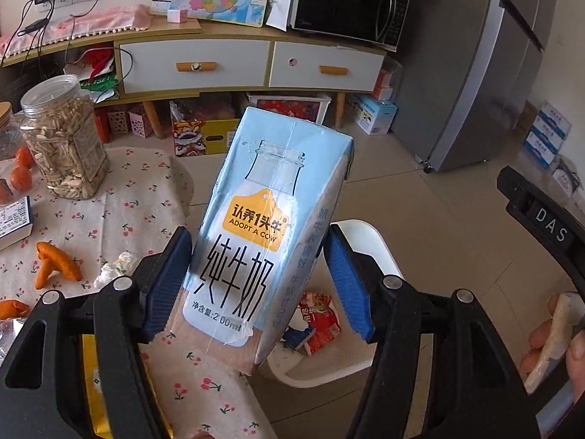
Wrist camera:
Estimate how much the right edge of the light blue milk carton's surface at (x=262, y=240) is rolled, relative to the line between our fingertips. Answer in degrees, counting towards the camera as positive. 15
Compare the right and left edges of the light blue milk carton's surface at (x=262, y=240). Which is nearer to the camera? The right edge.
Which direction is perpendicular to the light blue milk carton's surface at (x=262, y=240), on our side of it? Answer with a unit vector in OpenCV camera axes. x=-0.12, y=-0.06, z=-0.99
